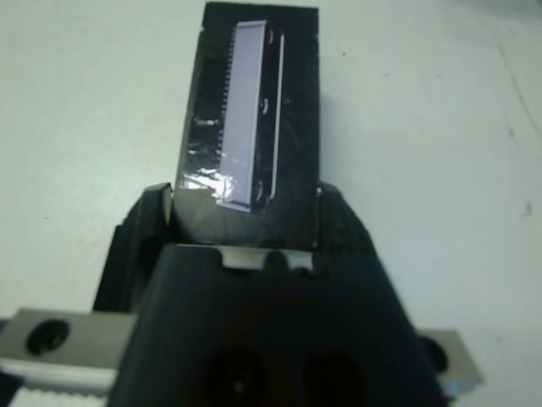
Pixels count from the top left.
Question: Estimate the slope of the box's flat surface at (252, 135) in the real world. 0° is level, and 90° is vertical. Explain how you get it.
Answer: Normal (right, down, forward): x=0.03, y=-0.25, z=-0.97
Up: x=0.12, y=-0.29, z=-0.95
Result: 5°

